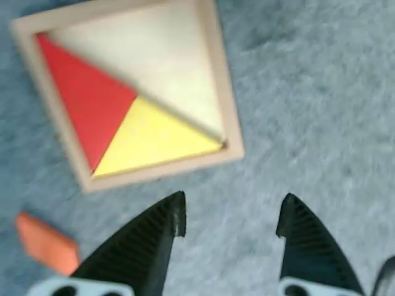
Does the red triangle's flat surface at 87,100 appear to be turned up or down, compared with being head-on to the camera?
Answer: Down.
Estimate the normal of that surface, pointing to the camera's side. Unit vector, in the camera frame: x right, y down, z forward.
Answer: [0.06, 0.31, -0.95]
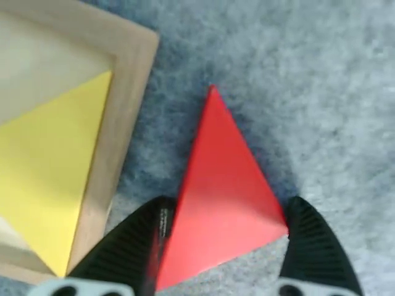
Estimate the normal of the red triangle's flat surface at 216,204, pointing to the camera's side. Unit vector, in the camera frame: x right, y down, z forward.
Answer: [0.00, 0.43, -0.90]
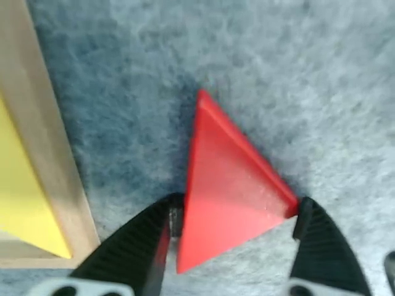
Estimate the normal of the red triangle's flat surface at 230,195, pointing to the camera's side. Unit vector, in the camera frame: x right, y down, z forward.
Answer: [0.05, 0.54, -0.84]
